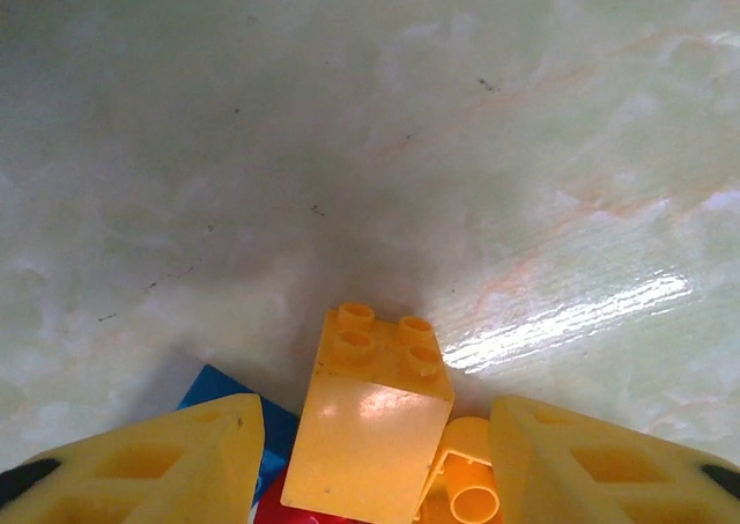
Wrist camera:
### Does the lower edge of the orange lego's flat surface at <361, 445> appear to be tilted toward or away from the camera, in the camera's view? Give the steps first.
Normal (right, down, forward): (-0.01, 0.29, -0.96)
Result: away

